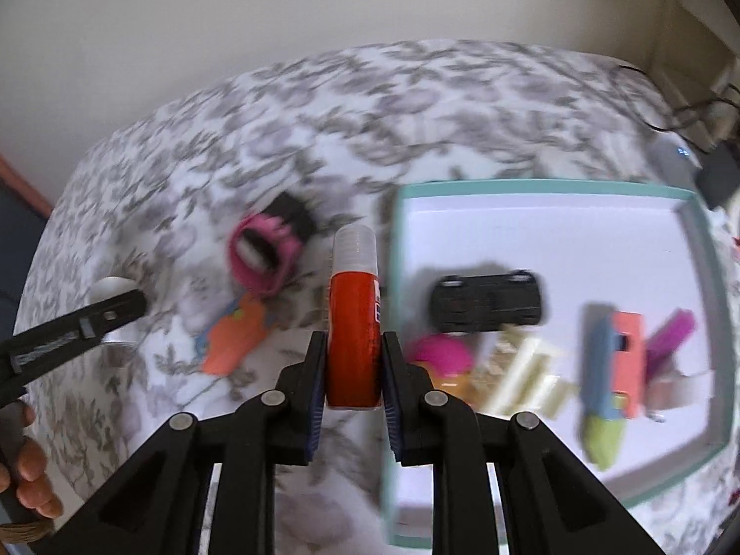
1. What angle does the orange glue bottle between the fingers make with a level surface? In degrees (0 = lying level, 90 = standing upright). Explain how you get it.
Ends: upper <355, 223>; lower <353, 410>
Axis, lower to upper (right, down, forward): x=-0.02, y=-0.90, z=0.44
Up: x=-0.19, y=-0.36, z=-0.91
Result: 5°
